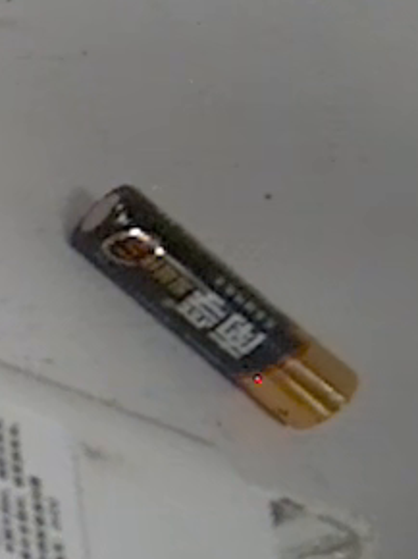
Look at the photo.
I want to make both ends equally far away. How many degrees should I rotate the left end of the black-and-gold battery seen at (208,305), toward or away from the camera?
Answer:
turn it away from the camera by 22°
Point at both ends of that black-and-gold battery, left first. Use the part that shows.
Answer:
(93,203) and (332,415)
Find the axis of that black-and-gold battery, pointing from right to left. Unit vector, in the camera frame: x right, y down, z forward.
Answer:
[-0.65, -0.67, -0.36]
